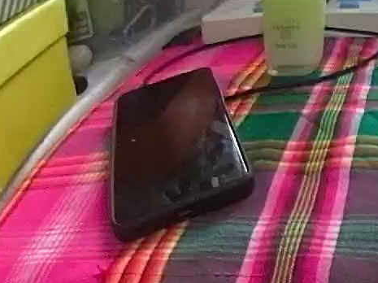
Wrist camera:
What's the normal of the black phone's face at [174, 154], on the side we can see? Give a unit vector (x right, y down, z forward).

(-0.23, -0.85, -0.48)

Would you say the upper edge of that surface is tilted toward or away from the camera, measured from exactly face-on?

away from the camera

